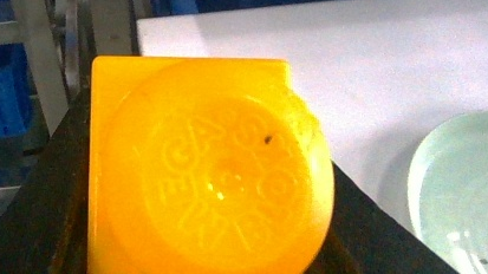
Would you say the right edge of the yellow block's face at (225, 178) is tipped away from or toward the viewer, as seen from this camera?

away

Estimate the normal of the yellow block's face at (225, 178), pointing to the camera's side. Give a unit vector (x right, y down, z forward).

x=0.25, y=-0.09, z=-0.97

